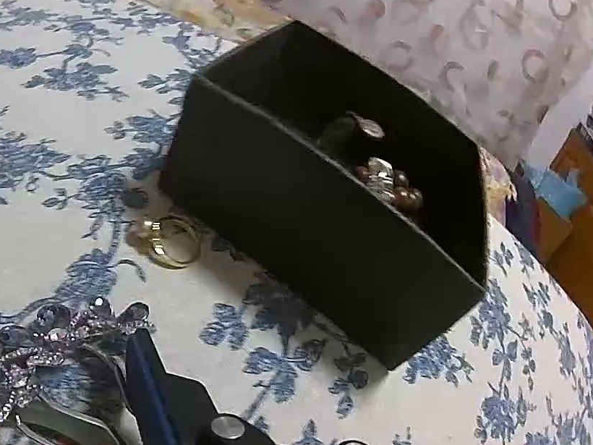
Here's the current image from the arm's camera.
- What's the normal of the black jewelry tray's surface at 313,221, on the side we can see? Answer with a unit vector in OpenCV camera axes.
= (-0.34, 0.53, -0.78)
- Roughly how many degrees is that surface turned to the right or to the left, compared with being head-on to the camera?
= Left by 21°
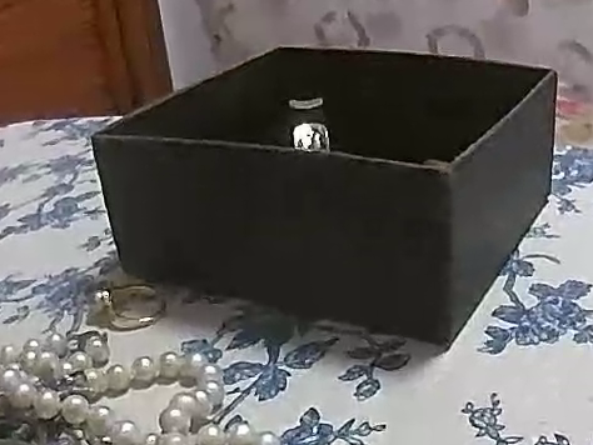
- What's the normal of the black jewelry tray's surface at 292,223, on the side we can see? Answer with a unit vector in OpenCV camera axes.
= (-0.48, 0.43, -0.77)
